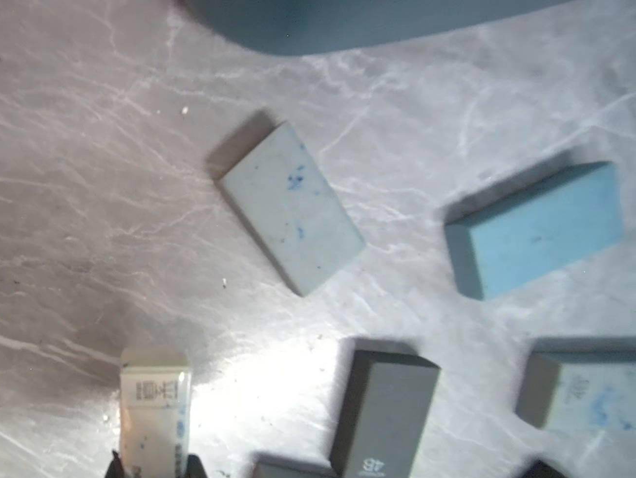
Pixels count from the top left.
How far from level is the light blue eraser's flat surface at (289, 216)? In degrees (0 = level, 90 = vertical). 2°
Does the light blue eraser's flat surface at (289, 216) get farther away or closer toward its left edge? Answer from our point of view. closer
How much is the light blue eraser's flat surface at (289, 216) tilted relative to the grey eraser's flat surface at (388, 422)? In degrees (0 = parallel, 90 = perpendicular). 2°
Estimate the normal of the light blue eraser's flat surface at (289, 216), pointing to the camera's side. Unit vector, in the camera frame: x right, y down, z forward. [0.42, 0.12, -0.90]
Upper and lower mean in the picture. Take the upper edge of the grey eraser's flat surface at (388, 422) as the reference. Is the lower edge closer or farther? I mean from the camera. farther
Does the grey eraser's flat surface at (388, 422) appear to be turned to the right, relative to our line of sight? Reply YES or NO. YES
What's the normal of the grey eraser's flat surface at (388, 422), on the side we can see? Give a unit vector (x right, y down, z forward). [0.43, 0.09, -0.90]
